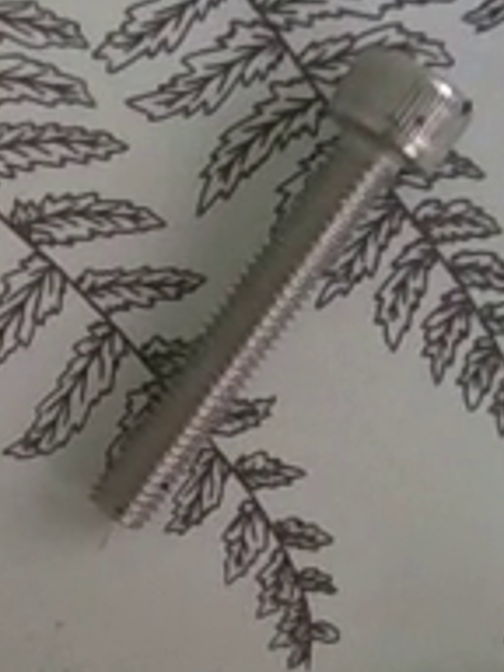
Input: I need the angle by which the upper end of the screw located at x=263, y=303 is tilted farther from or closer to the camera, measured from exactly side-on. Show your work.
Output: Ends: upper x=427, y=69; lower x=113, y=517
Axis, lower to upper (right, down, forward): (0.57, -0.82, 0.00)
Result: 1 degree farther
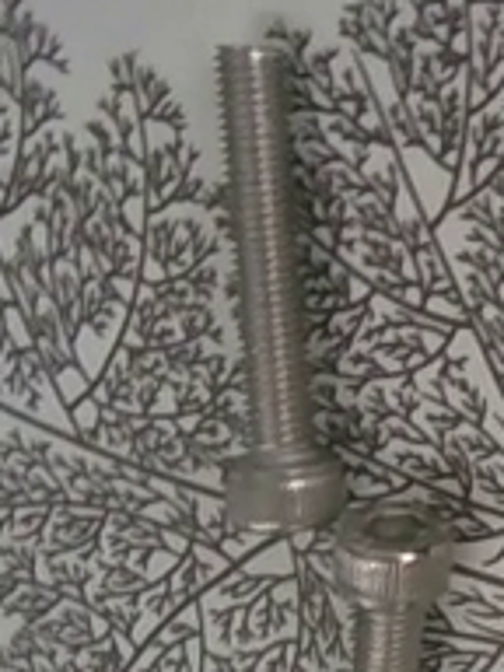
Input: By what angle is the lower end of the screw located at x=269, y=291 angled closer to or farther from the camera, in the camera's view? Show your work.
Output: Ends: lower x=286, y=529; upper x=252, y=46
Axis, upper to lower (right, down, forward): (0.06, 0.99, 0.10)
Result: 4 degrees farther
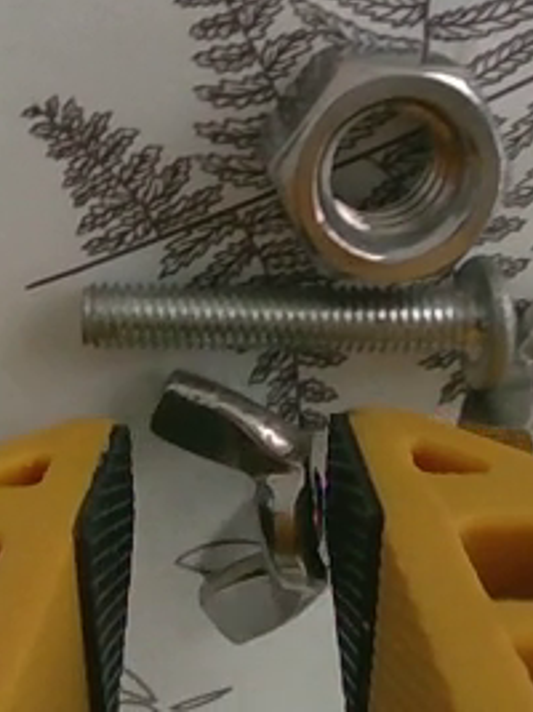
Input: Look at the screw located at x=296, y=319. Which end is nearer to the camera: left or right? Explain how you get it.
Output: Ends: left x=83, y=316; right x=516, y=322
Axis, right to left (right, down, forward): (-0.99, -0.01, -0.11)
Result: left
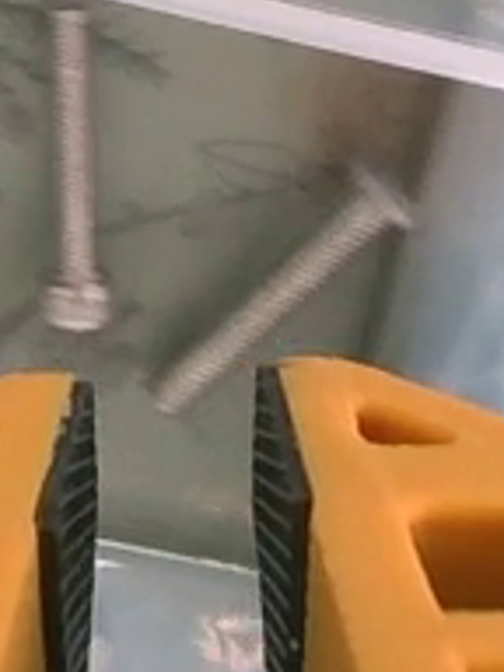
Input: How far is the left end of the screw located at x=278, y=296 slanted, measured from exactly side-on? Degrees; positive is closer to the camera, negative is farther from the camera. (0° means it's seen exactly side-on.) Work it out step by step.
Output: Ends: left x=159, y=407; right x=394, y=187
Axis, right to left (right, down, forward): (-0.73, 0.66, 0.16)
Result: -8
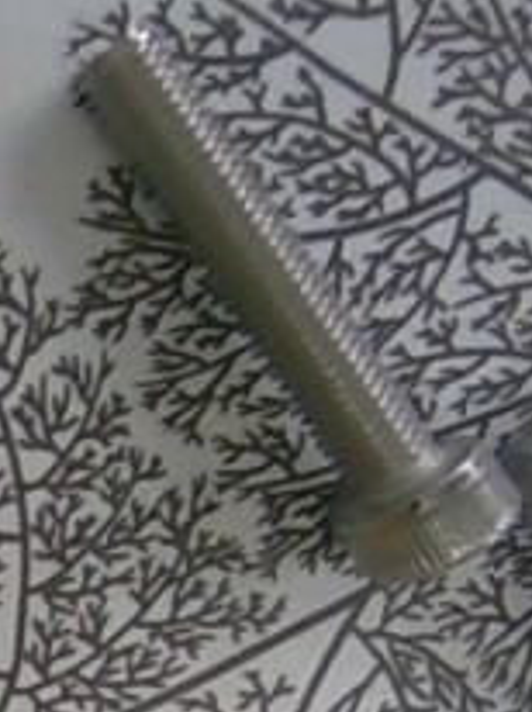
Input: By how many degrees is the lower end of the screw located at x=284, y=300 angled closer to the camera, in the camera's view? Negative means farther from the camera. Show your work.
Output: Ends: lower x=456, y=564; upper x=114, y=41
Axis, upper to lower (right, down, forward): (0.52, 0.83, 0.19)
Result: -10
